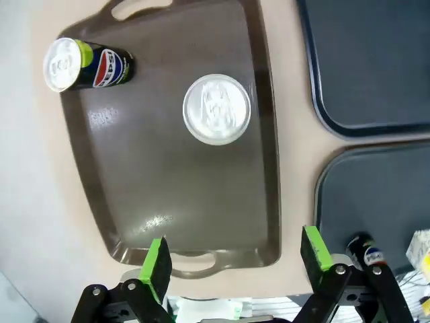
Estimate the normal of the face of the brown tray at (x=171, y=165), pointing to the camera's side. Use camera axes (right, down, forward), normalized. [-0.14, 0.33, -0.93]
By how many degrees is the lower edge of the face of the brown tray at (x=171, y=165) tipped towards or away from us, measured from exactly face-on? 21° away
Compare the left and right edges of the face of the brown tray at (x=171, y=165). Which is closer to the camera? Right
